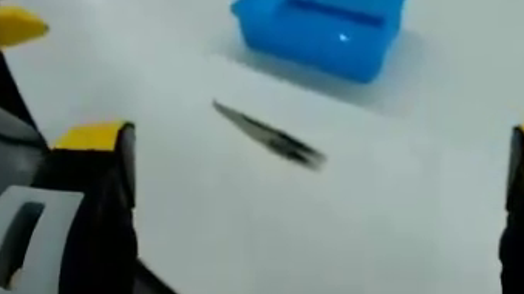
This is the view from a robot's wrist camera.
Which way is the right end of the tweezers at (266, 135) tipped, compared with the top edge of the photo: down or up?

down

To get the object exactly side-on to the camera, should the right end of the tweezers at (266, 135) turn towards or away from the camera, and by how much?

turn it away from the camera by 28°

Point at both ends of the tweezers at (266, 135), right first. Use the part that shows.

(323, 164) and (211, 102)

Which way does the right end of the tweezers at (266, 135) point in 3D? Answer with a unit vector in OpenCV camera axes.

(0.77, 0.46, -0.44)

